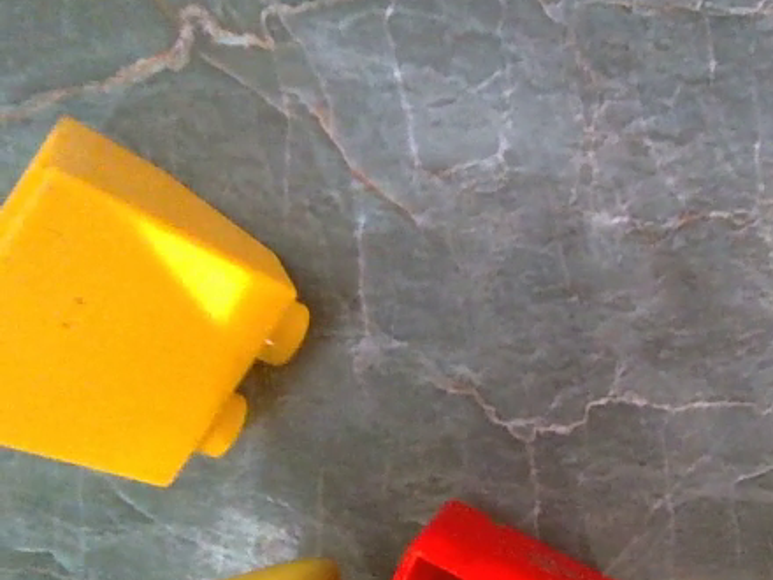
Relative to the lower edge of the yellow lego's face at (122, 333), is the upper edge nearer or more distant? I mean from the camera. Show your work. Normal (right, down, forward): (0.29, 0.37, -0.88)
Result: nearer
